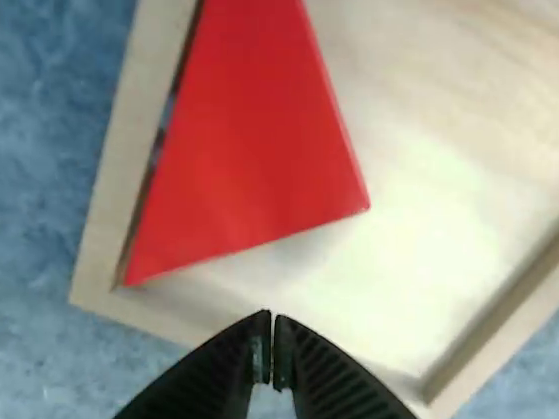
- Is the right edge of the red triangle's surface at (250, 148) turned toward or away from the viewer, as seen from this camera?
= toward
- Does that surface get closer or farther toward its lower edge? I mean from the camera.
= farther
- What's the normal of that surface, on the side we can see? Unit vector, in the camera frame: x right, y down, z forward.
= (-0.09, 0.43, -0.90)
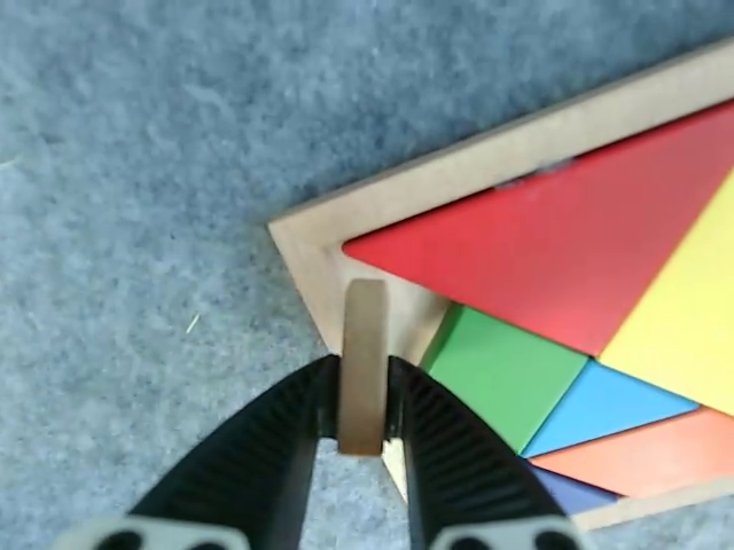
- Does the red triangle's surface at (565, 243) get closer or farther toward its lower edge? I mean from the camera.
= farther
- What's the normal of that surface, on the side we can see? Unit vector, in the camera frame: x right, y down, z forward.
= (-0.04, 0.39, -0.92)
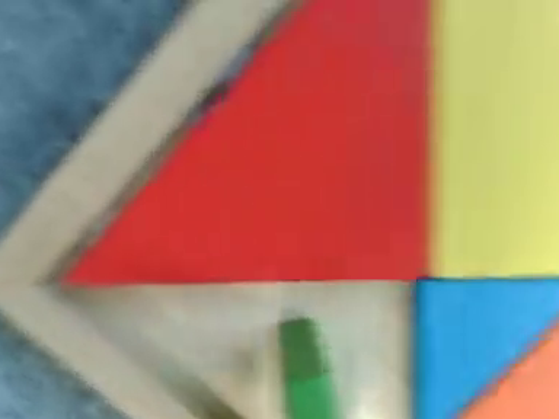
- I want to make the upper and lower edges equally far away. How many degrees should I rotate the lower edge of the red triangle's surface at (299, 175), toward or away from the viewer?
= turn it toward the viewer by 1°
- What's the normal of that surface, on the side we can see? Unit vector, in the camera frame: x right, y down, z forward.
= (0.02, 0.07, -1.00)
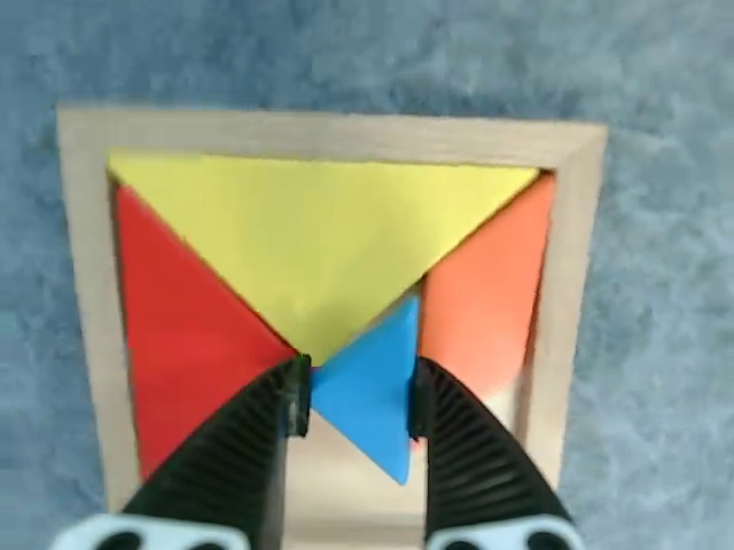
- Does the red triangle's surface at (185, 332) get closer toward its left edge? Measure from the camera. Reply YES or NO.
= NO
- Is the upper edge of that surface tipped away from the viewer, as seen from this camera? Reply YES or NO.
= NO
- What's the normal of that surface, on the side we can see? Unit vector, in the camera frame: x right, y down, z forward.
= (-0.10, 0.25, -0.96)
